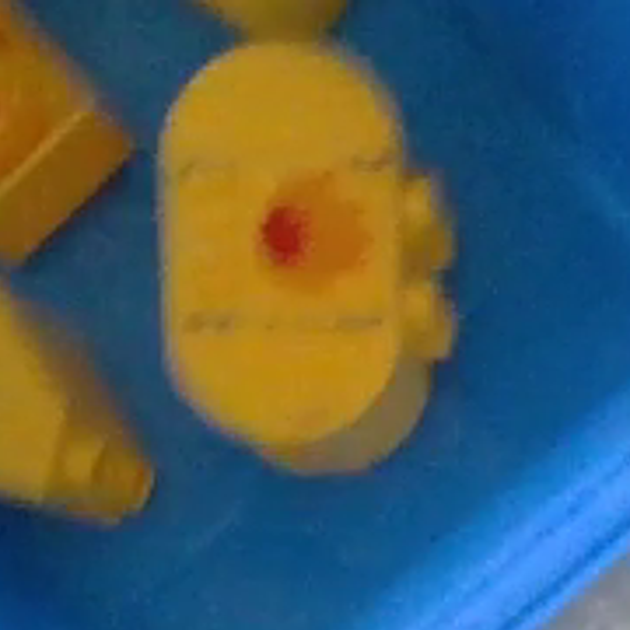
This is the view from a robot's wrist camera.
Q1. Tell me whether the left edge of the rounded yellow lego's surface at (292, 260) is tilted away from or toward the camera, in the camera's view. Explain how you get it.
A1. Normal (right, down, forward): x=-0.21, y=-0.25, z=-0.94
Result: away

